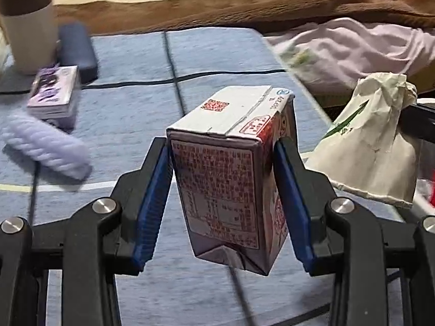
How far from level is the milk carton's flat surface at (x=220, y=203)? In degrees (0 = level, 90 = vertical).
77°.
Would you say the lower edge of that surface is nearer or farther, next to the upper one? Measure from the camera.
Farther.
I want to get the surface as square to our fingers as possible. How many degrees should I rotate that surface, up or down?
Turn it up by 1°.
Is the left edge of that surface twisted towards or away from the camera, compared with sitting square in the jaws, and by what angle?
Away by 24°.
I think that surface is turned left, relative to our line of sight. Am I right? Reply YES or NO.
YES
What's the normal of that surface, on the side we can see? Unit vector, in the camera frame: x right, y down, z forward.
[-0.42, 0.51, -0.75]
